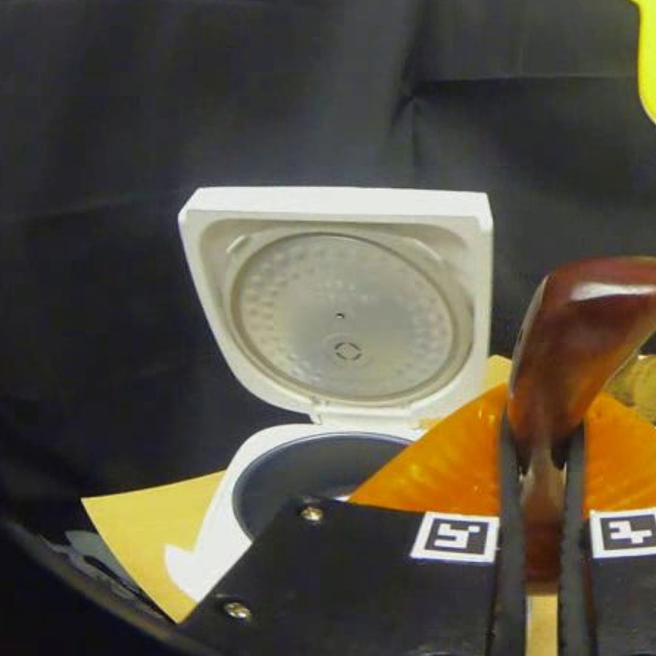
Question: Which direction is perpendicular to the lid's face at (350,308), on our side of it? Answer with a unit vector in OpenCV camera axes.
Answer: (-0.23, 0.58, -0.78)

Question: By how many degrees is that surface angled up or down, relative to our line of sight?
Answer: 33 degrees down

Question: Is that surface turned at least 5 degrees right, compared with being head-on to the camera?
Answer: no

